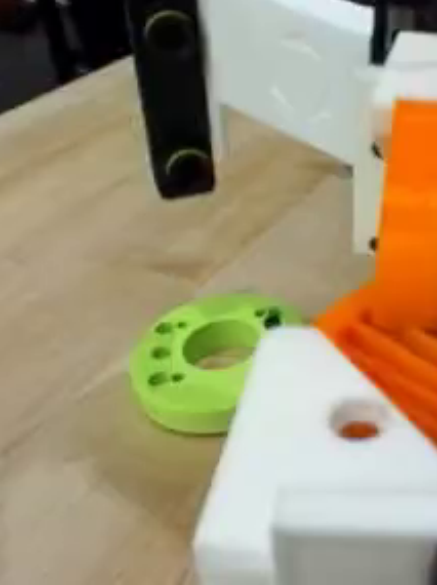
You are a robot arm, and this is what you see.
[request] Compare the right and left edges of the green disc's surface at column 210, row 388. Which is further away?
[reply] the left edge
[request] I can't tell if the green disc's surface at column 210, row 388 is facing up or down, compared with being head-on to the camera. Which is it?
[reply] up
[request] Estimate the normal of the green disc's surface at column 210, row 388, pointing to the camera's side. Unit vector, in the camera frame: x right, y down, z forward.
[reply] [-0.17, -0.78, -0.60]
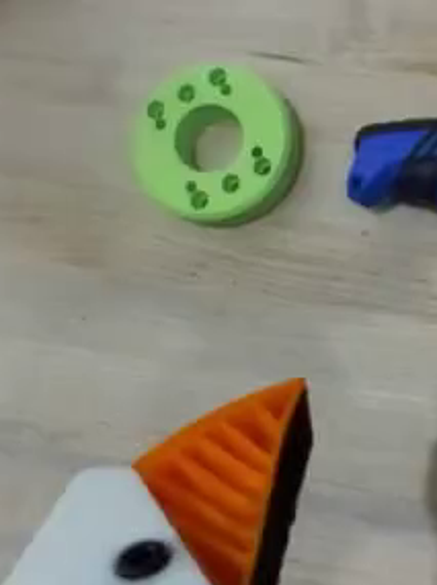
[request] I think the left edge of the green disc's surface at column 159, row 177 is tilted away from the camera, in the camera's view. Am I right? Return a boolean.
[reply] true
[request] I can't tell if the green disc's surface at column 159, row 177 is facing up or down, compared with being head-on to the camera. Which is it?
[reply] up
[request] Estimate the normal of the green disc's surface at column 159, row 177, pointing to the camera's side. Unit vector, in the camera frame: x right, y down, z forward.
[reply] [-0.41, -0.17, -0.90]
